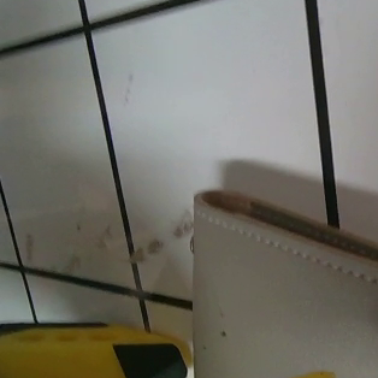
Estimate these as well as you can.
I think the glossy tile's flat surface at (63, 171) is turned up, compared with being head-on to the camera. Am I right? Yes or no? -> no
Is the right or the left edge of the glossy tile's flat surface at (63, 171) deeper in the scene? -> the left edge
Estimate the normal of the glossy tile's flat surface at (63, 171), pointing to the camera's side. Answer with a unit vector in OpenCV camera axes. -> (-0.78, 0.19, -0.59)
